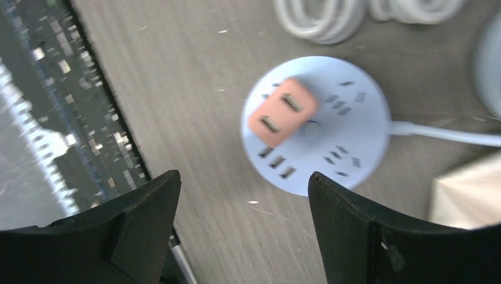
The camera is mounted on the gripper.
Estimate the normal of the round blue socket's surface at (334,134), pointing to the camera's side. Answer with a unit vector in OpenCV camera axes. x=-0.22, y=0.23, z=-0.95
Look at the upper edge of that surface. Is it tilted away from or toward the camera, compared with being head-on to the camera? toward
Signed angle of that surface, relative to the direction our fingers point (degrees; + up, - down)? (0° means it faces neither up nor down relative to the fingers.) 36
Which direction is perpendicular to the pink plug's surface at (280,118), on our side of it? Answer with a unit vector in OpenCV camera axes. x=-0.16, y=0.18, z=-0.97
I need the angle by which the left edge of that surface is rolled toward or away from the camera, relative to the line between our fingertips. away by 10 deg
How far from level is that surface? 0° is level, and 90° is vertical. 4 deg
